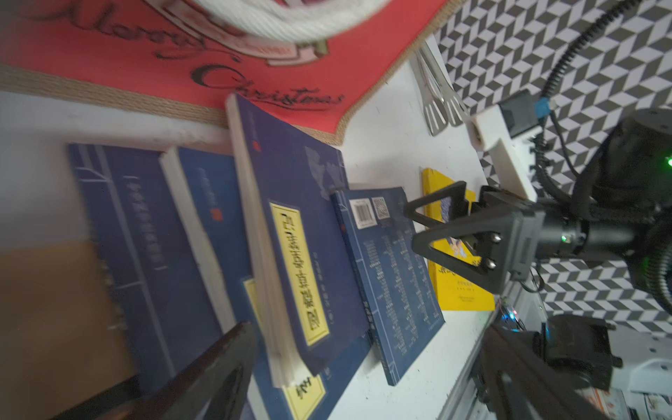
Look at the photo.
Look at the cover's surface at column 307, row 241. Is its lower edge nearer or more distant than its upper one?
Nearer.
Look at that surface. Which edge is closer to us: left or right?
The left edge.
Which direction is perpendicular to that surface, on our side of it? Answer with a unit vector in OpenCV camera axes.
[0.77, -0.33, -0.54]
